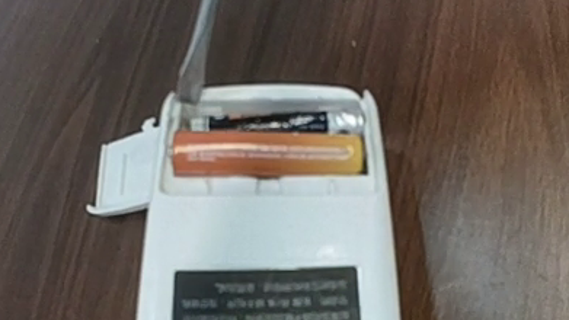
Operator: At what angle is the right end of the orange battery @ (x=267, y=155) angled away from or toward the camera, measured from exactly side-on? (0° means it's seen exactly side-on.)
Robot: 2° away
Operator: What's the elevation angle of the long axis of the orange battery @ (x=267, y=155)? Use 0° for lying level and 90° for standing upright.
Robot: 28°
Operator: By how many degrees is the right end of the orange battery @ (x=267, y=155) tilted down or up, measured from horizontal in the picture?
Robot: 1° down
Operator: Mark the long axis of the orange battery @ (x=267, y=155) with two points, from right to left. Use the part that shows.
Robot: (x=363, y=156) and (x=172, y=154)
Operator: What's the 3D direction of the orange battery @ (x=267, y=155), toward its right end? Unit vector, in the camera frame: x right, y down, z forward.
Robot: [1.00, 0.01, 0.06]
